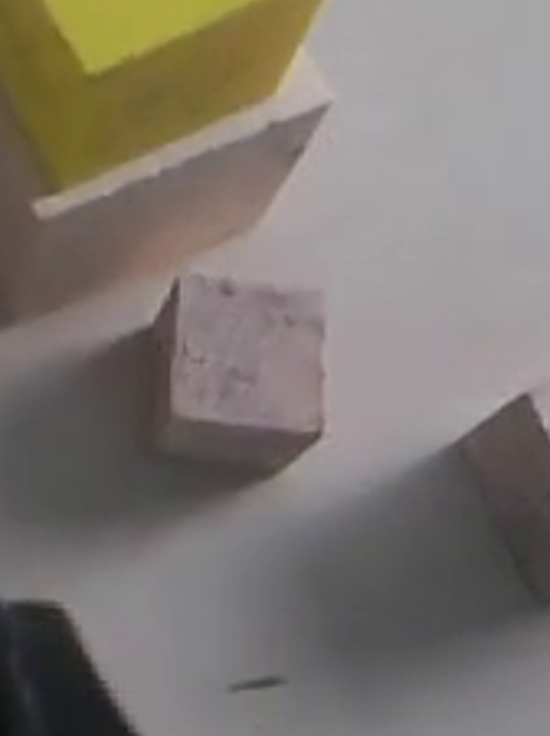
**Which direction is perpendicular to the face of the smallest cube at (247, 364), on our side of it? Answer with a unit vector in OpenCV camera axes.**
(0.24, -0.27, -0.93)

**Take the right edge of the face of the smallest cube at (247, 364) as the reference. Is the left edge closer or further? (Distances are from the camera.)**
Closer

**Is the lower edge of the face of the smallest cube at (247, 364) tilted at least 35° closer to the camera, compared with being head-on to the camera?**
No

